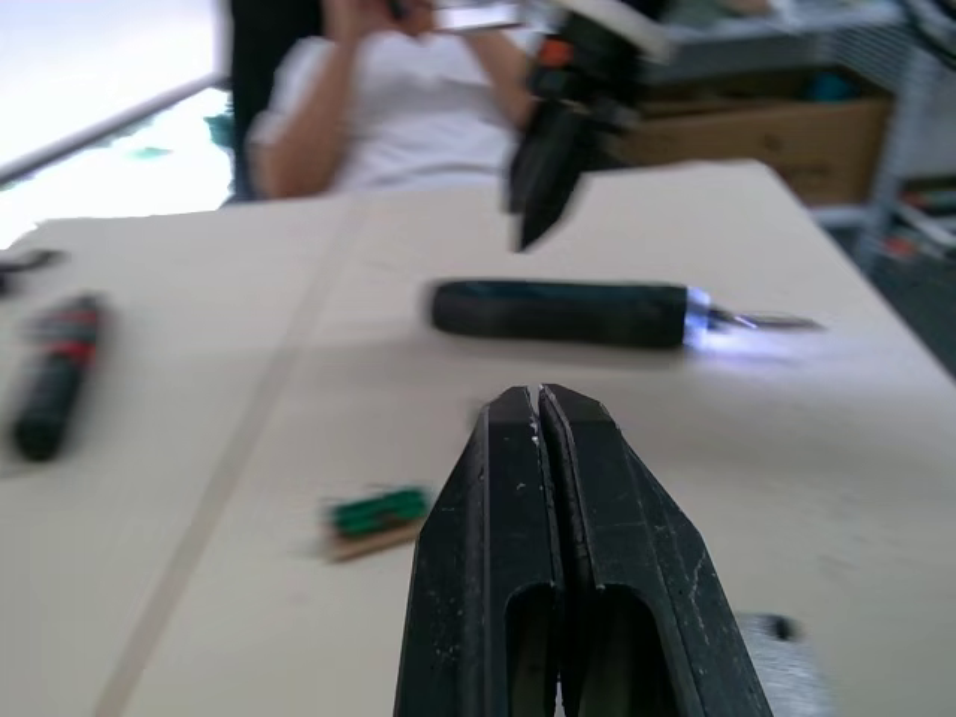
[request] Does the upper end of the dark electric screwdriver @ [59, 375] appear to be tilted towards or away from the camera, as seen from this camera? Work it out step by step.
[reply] Ends: upper [86, 294]; lower [29, 460]
Axis, lower to upper (right, down, forward): [-0.35, -0.54, 0.76]
Result: Away
